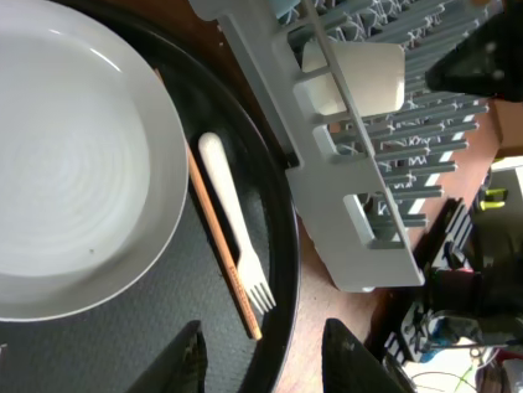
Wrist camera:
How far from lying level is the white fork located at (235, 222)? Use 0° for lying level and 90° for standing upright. 0 degrees
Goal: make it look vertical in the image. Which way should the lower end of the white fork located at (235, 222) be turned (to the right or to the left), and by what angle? Turn it left by 18 degrees
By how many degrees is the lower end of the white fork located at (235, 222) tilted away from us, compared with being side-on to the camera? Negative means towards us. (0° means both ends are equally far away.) 14
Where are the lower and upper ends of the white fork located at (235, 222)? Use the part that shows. (265, 312) and (206, 133)
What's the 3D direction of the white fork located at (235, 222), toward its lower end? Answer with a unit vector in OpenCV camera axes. [0.29, 0.94, 0.19]
